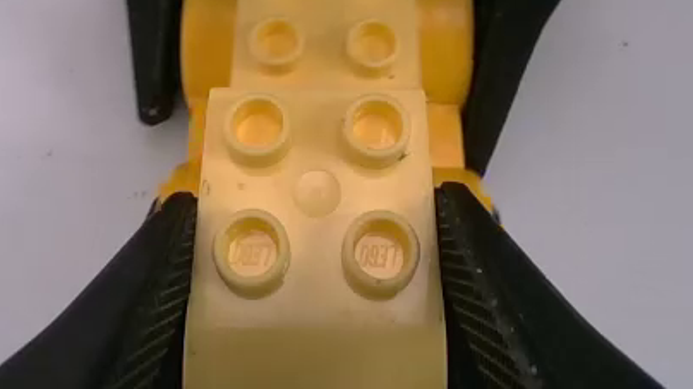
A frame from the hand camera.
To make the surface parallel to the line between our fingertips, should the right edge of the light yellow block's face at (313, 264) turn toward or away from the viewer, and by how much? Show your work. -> Normal (right, down, forward): [-0.01, -0.29, -0.96]
Line between the fingertips: [1.00, -0.01, 0.04]
Result: turn it away from the viewer by 3 deg
